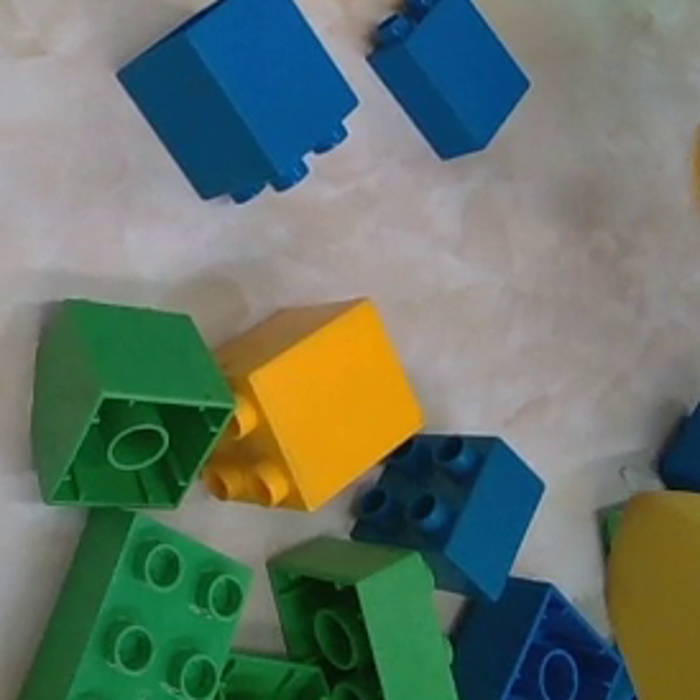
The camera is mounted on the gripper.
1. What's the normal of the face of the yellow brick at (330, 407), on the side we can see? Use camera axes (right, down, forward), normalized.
[0.64, -0.08, -0.76]
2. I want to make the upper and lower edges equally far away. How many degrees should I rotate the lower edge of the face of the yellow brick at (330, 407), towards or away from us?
Turn it away from us by 3 degrees
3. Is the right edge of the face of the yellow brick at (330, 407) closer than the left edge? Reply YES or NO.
NO
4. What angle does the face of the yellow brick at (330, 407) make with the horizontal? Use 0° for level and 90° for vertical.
1 degree
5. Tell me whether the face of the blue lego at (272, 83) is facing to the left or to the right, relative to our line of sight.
To the right
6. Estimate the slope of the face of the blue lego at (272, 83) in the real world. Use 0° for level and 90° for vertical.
1 degree
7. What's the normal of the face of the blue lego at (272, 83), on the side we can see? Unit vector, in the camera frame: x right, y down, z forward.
[0.64, -0.05, -0.76]
